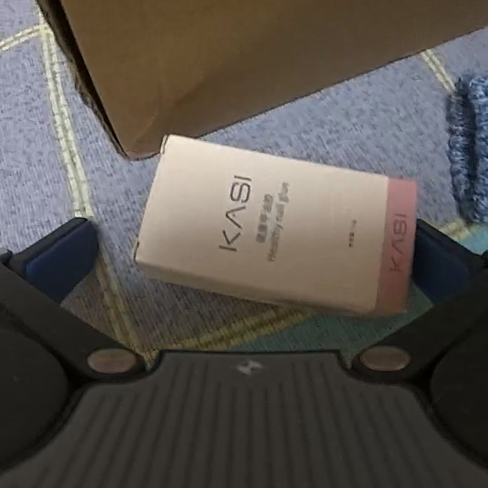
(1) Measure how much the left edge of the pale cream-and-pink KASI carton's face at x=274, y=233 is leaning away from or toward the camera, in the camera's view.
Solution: 6 degrees toward
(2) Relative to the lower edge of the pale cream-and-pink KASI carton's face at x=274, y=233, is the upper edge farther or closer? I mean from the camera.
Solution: Farther
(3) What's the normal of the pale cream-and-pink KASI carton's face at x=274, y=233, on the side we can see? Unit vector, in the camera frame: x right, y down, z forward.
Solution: (0.04, -0.24, -0.97)
